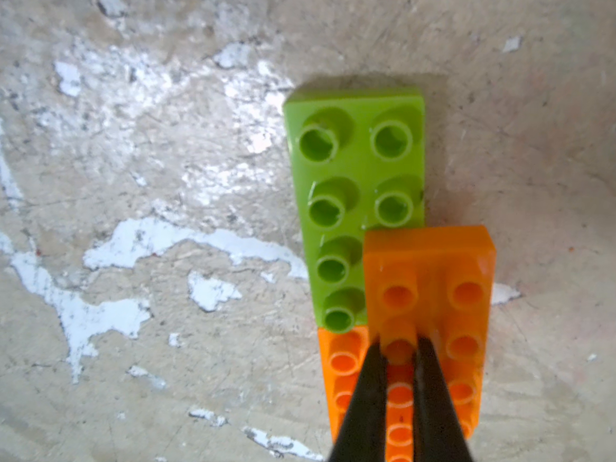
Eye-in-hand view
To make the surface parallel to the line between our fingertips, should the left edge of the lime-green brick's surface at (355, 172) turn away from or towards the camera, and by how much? Turn it 4° away from the camera
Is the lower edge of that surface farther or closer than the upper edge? Farther
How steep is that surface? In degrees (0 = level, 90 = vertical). 3°
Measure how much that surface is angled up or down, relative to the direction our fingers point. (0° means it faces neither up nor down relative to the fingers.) 5° up
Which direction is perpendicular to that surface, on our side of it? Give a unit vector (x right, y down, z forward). (-0.15, 0.52, -0.84)
